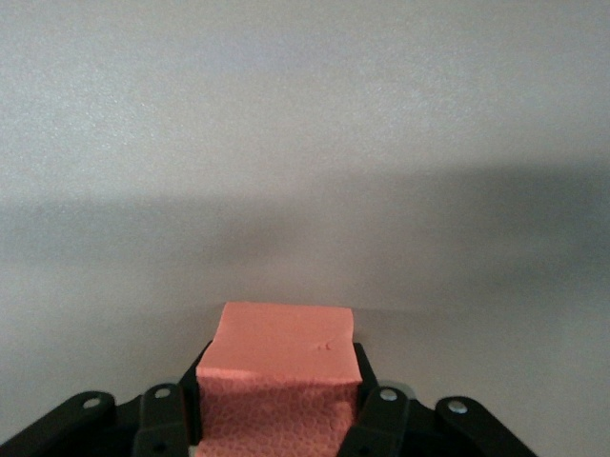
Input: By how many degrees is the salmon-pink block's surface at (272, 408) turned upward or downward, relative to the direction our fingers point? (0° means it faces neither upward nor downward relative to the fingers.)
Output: 2° down.
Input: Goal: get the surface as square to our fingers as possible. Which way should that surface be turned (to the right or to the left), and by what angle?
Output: Turn it 1° right.
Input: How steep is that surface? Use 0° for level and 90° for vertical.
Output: 5°.
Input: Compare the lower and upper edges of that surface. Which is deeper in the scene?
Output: Lower.
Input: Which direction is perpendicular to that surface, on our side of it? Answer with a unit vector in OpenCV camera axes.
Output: (-0.03, 0.11, -0.99)
